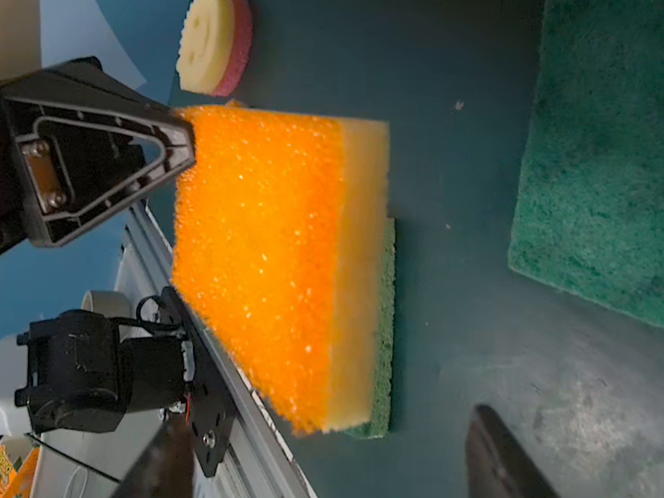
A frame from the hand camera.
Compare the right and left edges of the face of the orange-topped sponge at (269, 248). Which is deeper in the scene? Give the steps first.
Normal (right, down, forward): [-0.84, 0.06, -0.54]
Result: the left edge

